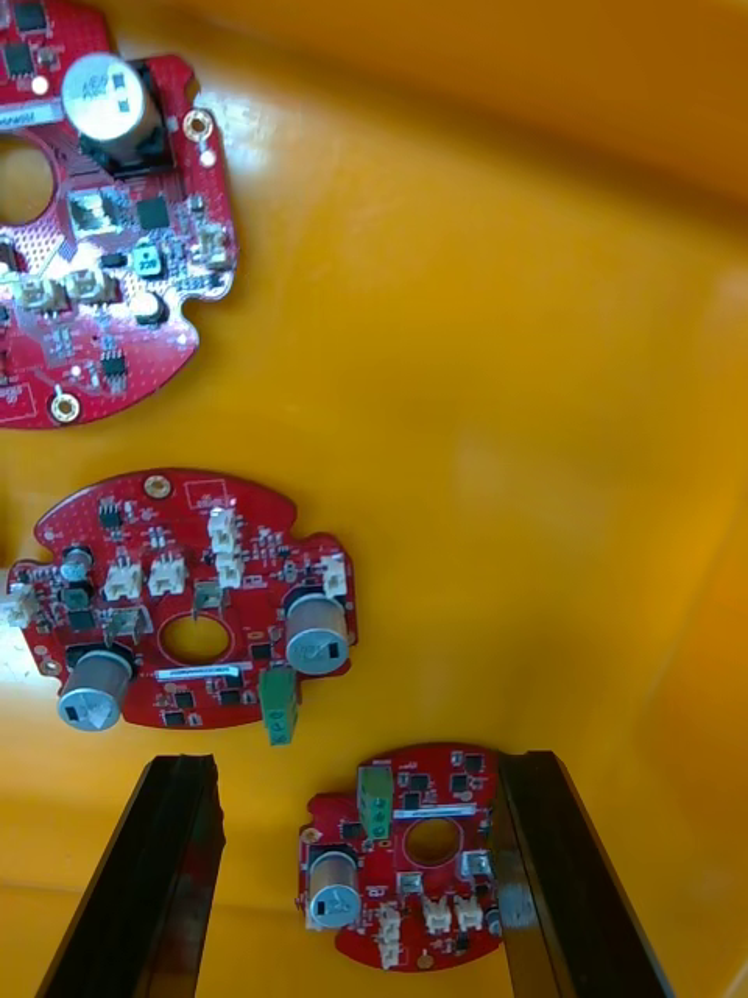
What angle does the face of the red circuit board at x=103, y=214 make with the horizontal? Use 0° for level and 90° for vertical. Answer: 10 degrees.
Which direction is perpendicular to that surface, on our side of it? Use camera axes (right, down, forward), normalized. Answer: [0.11, 0.19, -0.97]
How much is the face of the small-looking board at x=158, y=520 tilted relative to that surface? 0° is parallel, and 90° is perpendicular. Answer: 19 degrees.
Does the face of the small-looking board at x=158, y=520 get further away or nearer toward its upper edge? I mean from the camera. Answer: Nearer.
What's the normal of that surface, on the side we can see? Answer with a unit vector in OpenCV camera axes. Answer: [0.13, 0.50, -0.86]
